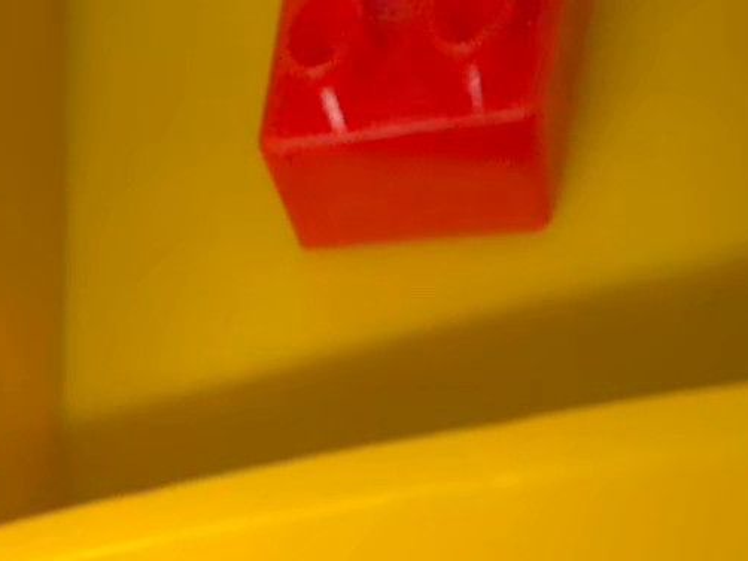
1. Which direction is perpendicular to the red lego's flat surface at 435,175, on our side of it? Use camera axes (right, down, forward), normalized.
[-0.11, 0.82, -0.56]
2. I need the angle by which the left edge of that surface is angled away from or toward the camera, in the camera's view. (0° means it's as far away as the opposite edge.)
Away by 8 degrees
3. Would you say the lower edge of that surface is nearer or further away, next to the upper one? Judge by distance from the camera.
Further away
